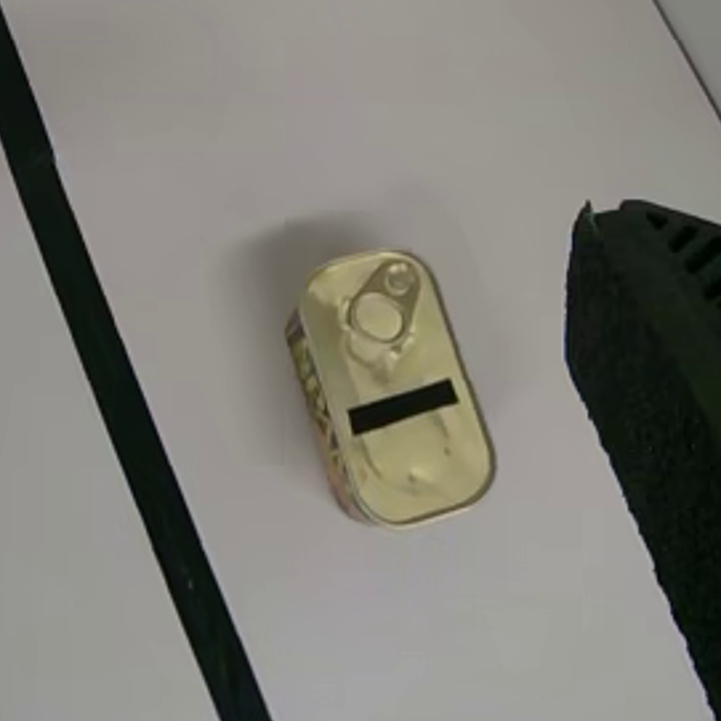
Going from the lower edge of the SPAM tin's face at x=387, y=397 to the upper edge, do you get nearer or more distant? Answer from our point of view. more distant
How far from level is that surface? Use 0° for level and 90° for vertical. 1 deg
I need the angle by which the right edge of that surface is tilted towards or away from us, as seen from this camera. away from us by 13 deg
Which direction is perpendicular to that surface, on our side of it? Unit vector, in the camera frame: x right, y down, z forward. (0.20, -0.18, -0.96)
